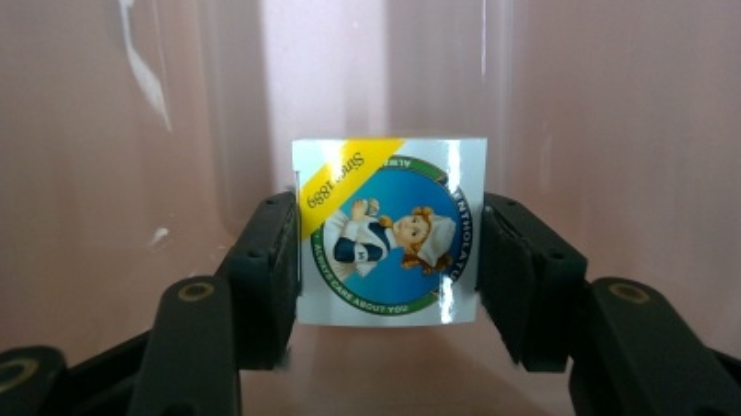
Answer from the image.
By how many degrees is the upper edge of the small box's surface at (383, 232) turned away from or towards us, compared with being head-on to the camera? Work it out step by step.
Normal (right, down, forward): x=0.02, y=0.12, z=-0.99
Result: 11 degrees towards
